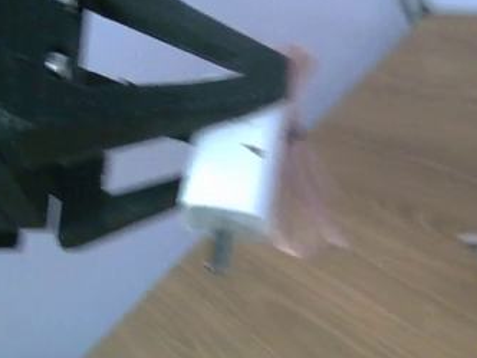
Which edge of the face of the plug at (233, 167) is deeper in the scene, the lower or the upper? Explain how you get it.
Normal (right, down, forward): (-0.16, -0.44, -0.88)
Result: The upper edge.
